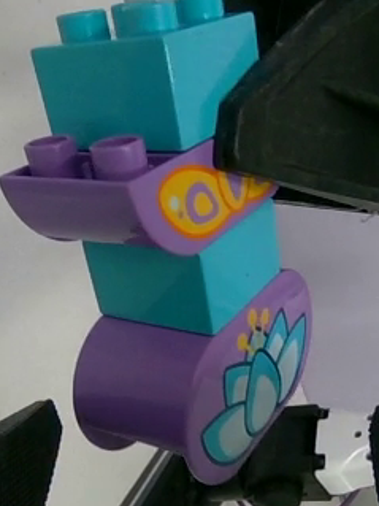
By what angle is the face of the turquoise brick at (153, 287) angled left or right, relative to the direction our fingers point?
27° left

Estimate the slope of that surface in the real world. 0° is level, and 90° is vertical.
82°

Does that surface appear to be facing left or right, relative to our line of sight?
left

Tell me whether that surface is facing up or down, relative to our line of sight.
down

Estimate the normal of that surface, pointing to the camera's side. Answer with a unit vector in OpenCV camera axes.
(-0.51, 0.40, -0.76)

